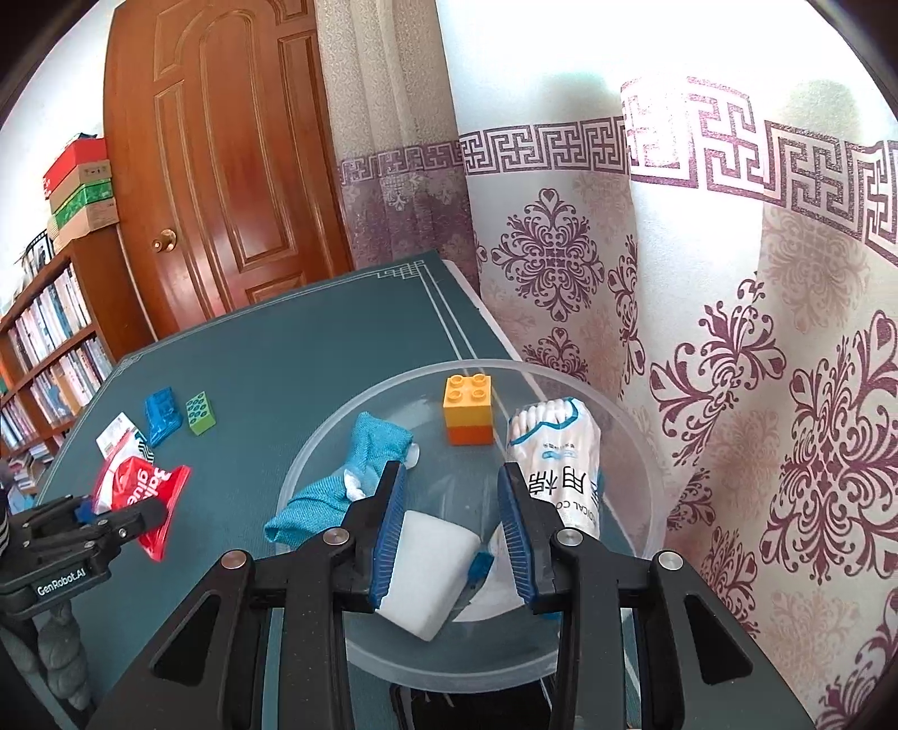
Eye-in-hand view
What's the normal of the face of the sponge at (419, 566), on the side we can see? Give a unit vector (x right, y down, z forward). x=-0.12, y=-0.75, z=-0.65
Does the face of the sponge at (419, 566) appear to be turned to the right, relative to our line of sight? no
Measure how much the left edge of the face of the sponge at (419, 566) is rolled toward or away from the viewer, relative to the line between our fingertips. 7° away from the viewer
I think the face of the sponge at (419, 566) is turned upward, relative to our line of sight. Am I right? yes
